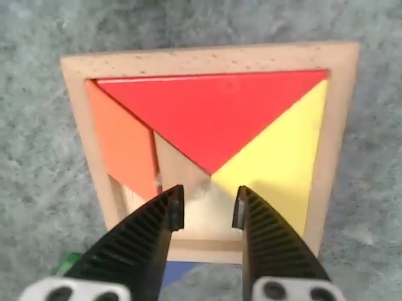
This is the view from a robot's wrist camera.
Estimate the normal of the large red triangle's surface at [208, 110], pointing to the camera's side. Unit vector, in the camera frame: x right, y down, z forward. x=-0.03, y=0.49, z=-0.87
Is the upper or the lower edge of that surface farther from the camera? The lower edge.
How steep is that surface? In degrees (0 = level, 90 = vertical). 0 degrees.
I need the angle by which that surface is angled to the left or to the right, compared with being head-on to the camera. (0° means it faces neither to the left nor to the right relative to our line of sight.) To the left by 1 degree.
